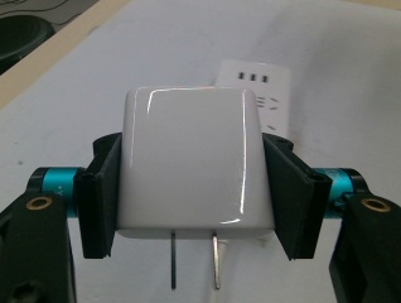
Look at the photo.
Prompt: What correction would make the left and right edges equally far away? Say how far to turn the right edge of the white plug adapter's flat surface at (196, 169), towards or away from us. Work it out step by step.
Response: Normal (right, down, forward): (0.08, -0.41, -0.91)
Result: Turn it towards us by 4°.

